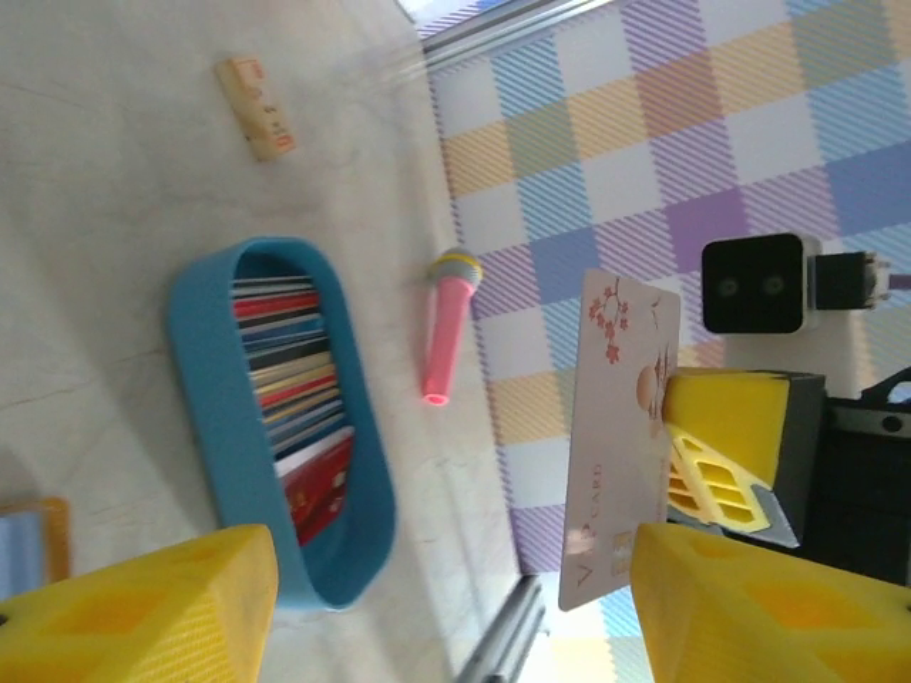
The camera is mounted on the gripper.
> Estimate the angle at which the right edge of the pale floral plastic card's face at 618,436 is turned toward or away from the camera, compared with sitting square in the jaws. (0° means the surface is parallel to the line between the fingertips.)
41 degrees away
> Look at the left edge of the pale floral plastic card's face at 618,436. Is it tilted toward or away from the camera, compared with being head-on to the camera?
toward
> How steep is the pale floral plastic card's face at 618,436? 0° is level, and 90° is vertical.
31 degrees
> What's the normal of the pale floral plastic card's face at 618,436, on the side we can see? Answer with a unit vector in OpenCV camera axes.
(0.67, 0.04, -0.74)
